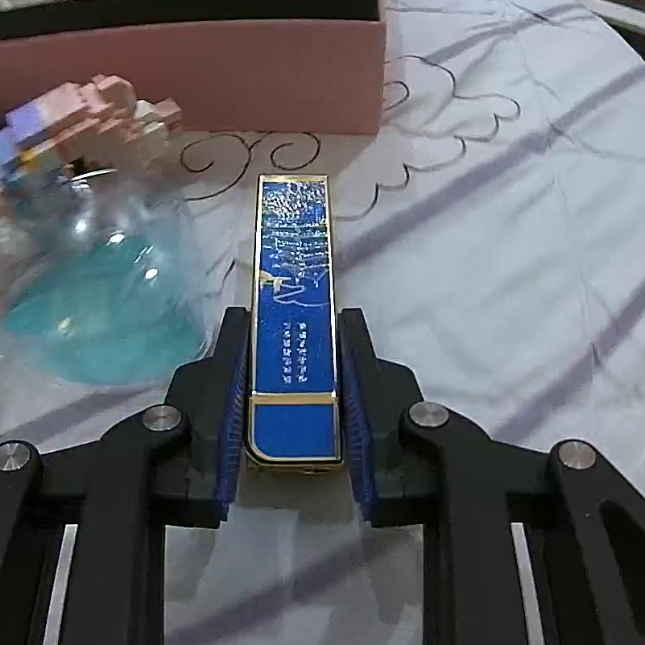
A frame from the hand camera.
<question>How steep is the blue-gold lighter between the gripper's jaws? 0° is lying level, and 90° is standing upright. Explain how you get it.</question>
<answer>Ends: upper (x=294, y=175); lower (x=291, y=469)
Axis, lower to upper (right, down, forward): [-0.03, -0.87, 0.49]
Up: [-0.01, -0.44, -0.90]
Result: 3°</answer>
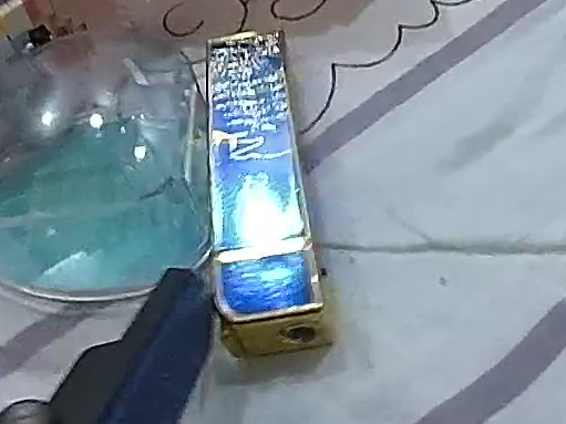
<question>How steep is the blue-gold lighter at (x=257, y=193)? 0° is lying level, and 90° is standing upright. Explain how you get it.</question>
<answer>Ends: lower (x=276, y=353); upper (x=244, y=32)
Axis, upper to lower (right, down, forward): [0.10, 0.80, -0.59]
Up: [-0.18, -0.55, -0.81]
Result: 1°</answer>
